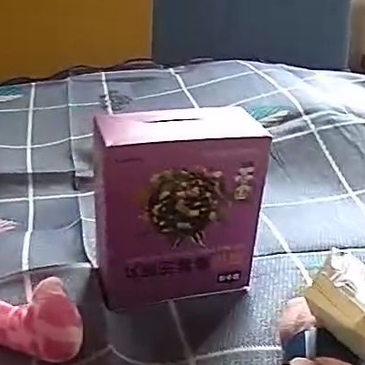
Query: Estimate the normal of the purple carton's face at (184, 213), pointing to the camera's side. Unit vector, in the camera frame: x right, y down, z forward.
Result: [0.25, 0.42, -0.87]
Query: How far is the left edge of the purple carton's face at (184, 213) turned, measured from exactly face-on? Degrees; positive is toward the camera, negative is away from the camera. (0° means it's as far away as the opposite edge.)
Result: 17
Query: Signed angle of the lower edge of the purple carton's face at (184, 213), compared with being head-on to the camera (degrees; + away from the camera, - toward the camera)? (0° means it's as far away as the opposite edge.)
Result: 29
